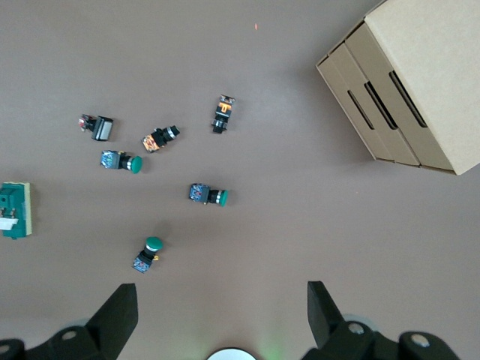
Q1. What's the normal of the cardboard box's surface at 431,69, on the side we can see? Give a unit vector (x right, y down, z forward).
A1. x=0.00, y=0.15, z=-0.99

